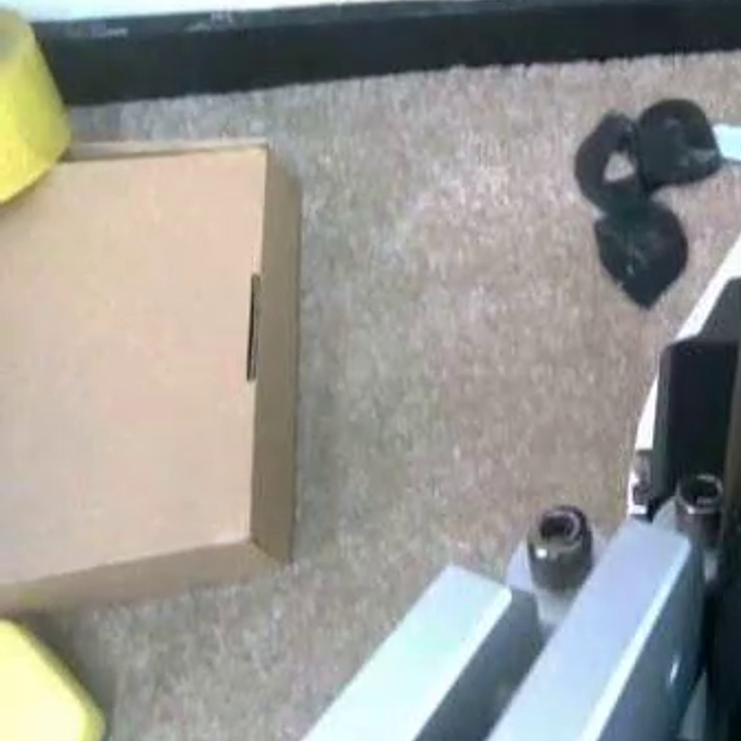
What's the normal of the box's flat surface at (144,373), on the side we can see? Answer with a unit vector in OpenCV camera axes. (-0.15, -0.42, -0.90)
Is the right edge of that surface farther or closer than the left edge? Closer.
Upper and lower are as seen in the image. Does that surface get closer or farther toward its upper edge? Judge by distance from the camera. Farther.
